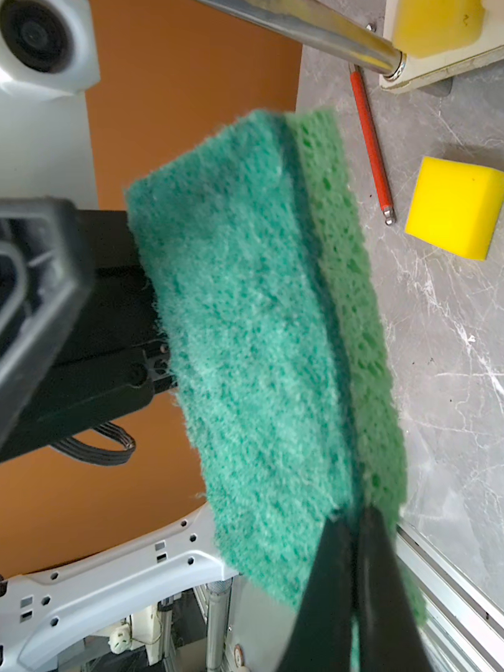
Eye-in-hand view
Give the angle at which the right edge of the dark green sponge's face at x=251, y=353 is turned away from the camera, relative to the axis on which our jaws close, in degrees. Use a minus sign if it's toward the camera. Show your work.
Normal (right, down, forward): [-0.73, 0.29, -0.62]
Line between the fingertips: [0.97, 0.01, -0.23]
Result: -34

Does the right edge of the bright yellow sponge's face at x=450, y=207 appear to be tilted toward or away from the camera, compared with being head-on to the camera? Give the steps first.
Normal (right, down, forward): [-0.92, 0.00, -0.39]
Result: Toward the camera

